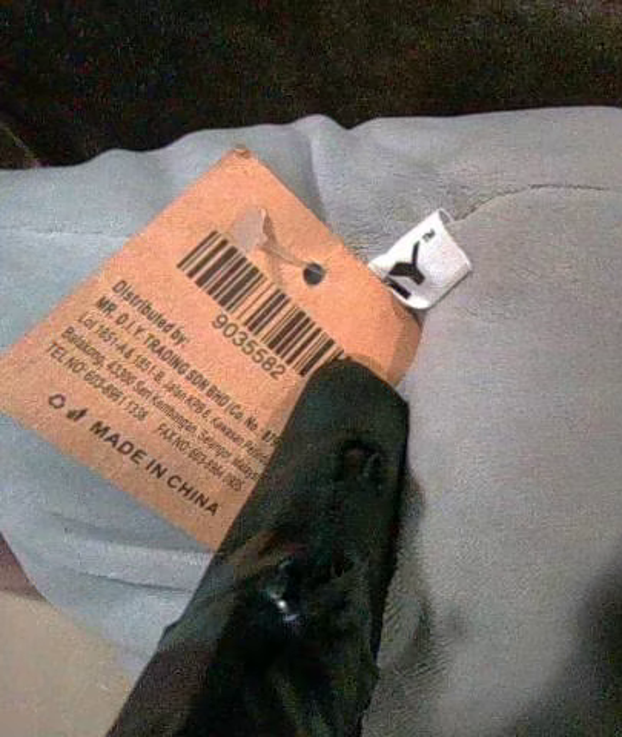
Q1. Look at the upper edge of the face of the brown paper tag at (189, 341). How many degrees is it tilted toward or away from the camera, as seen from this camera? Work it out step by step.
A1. Normal (right, down, forward): (0.10, -0.02, -0.99)
Result: away by 3°

